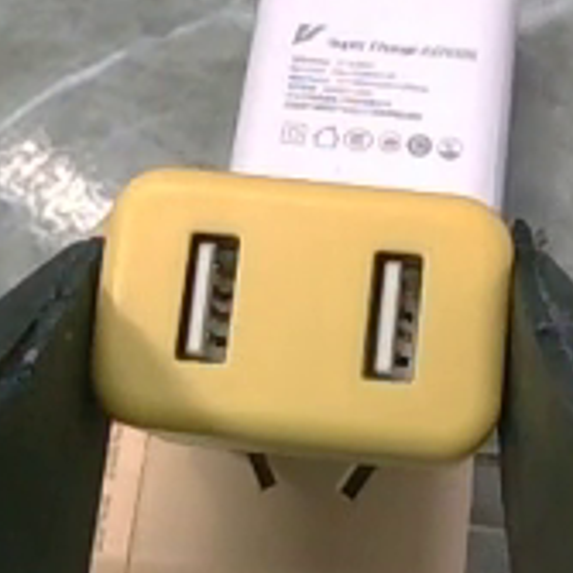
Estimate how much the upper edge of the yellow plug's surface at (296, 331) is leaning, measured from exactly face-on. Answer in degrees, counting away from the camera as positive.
9
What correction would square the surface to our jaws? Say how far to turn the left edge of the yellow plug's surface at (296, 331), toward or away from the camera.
0 degrees
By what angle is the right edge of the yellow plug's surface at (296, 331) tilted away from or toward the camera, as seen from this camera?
toward by 3 degrees
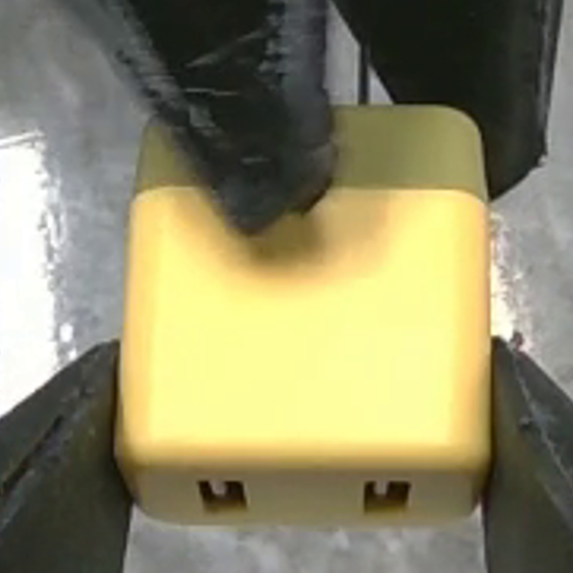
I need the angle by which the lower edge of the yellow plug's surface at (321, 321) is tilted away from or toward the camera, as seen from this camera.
toward by 23 degrees
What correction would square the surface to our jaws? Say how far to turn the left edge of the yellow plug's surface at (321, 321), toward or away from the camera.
0 degrees
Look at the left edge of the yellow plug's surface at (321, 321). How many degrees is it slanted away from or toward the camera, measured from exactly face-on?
away by 2 degrees
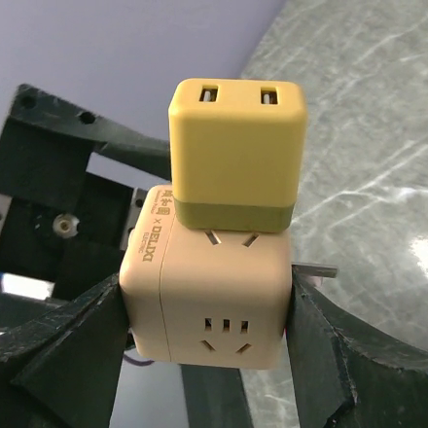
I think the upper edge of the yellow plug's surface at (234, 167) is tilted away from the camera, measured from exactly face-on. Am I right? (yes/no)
no
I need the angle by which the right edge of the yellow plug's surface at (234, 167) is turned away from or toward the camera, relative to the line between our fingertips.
toward by 4 degrees
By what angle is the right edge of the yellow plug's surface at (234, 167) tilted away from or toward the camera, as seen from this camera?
toward by 3 degrees
